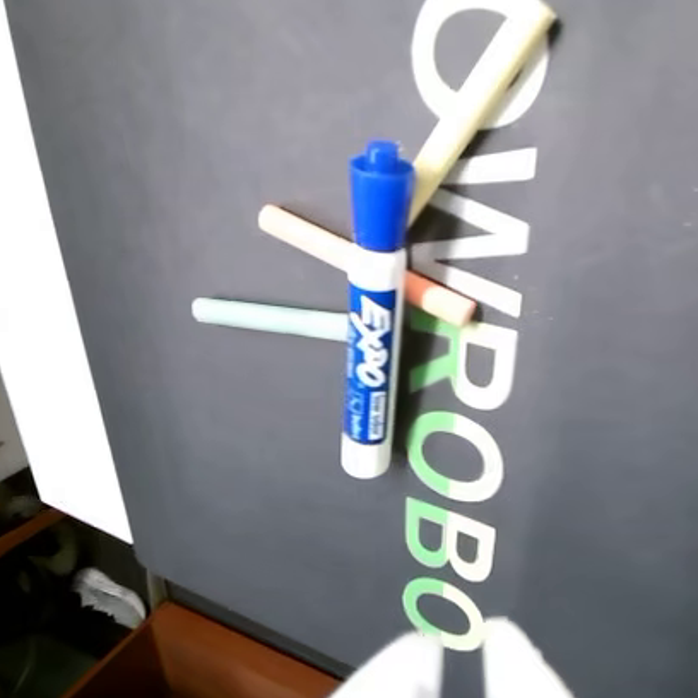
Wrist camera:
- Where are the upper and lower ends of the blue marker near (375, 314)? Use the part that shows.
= (386, 141) and (365, 478)
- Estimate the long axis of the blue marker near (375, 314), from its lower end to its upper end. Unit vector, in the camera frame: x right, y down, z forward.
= x=0.03, y=-0.83, z=-0.56
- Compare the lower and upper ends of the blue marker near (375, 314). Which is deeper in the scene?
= lower
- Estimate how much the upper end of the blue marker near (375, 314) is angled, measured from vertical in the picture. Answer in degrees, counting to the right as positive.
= 4
